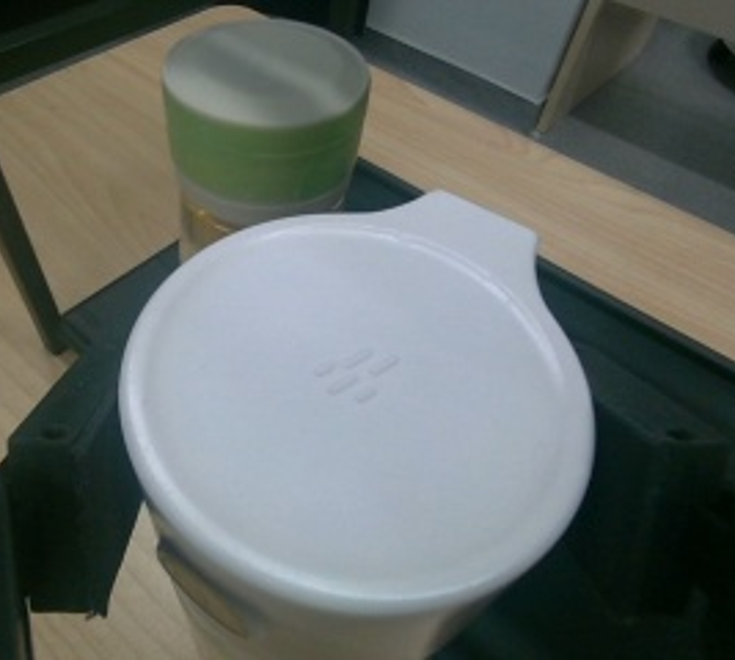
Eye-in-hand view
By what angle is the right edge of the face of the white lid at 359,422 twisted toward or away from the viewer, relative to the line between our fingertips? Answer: Away from the viewer by 1°.
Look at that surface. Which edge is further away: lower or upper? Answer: The upper edge.
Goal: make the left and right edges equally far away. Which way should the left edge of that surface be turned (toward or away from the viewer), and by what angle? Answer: Turn it away from the viewer by 8°.
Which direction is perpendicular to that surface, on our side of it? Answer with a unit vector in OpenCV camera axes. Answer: x=0.13, y=-0.65, z=-0.75
